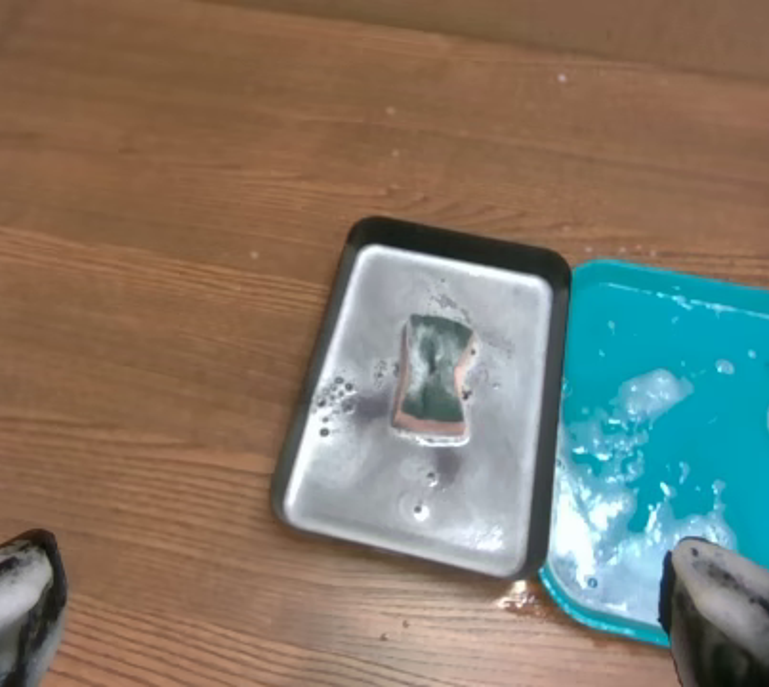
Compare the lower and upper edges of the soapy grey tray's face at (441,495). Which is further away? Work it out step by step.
Normal (right, down, forward): x=0.03, y=-0.50, z=-0.87
Result: upper
